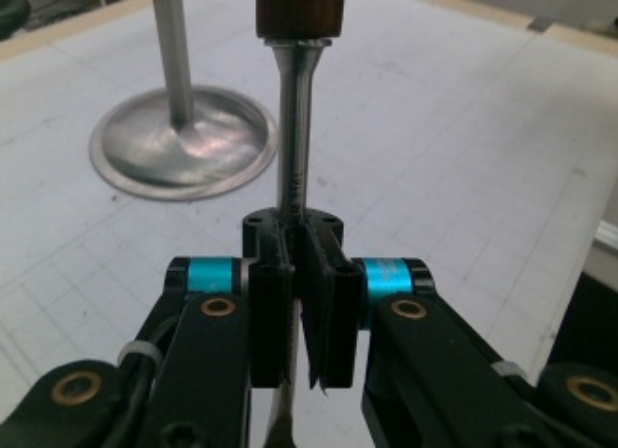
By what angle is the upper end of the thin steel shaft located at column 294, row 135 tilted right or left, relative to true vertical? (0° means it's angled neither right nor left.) 7° left
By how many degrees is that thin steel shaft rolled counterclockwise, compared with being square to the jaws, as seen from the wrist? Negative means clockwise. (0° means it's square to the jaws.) 0
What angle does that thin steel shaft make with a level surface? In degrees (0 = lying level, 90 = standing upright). 55°
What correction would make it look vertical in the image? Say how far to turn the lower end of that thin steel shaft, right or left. turn it 1° right
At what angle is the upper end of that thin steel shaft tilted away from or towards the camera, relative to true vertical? 35° away
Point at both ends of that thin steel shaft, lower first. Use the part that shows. column 292, row 223 and column 297, row 39
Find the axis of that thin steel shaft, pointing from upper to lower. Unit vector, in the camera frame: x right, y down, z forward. [-0.03, 0.97, 0.22]
